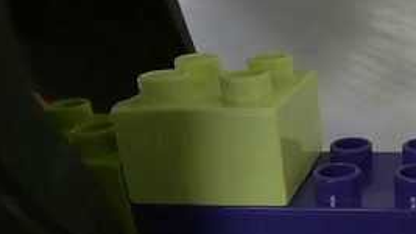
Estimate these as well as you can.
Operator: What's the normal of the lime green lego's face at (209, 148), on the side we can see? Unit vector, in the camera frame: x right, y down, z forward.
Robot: x=-0.37, y=0.31, z=-0.88
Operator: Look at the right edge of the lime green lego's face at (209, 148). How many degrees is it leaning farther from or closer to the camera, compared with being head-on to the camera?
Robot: 23 degrees closer to the camera.
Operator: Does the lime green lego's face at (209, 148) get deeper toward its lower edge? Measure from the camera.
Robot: Yes.
